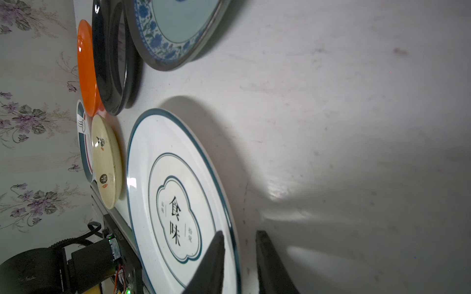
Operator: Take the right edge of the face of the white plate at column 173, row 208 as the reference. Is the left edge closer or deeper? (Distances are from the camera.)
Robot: deeper
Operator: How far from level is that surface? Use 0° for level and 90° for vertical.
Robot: 1 deg
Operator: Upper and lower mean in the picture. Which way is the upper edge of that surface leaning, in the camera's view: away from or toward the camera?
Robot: toward the camera
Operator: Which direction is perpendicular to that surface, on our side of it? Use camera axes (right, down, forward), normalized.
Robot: (-0.64, 0.11, -0.76)
